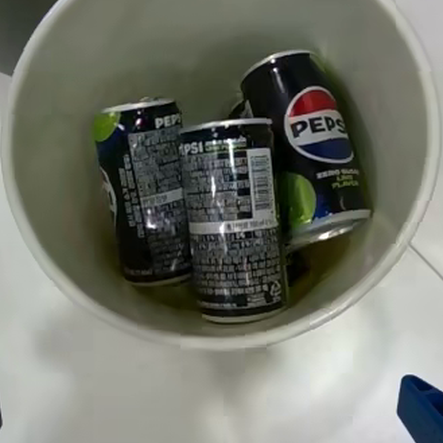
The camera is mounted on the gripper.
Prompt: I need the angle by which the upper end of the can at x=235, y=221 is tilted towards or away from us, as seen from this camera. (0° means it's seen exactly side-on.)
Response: towards by 4 degrees

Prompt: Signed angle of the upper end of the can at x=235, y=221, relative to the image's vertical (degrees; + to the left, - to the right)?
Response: 5

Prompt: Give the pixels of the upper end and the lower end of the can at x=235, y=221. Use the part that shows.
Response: x=225, y=120 and x=244, y=322

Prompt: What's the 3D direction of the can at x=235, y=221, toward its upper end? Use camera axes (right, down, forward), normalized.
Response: [-0.10, -0.99, -0.06]

